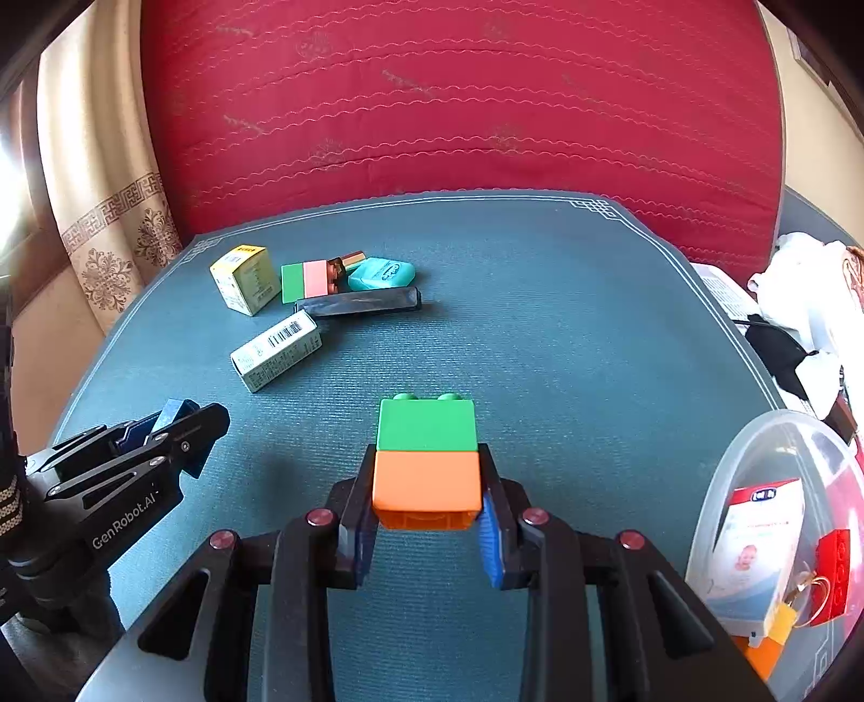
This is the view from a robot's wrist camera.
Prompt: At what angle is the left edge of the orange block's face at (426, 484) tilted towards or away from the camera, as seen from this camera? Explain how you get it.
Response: Normal (right, down, forward): [-0.01, -0.65, -0.76]
Result: 1° away

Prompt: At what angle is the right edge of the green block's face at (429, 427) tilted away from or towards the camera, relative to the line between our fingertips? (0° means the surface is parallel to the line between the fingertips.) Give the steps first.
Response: Normal (right, down, forward): [0.00, -0.63, -0.77]
Line between the fingertips: [1.00, 0.00, 0.03]
Result: 1° towards

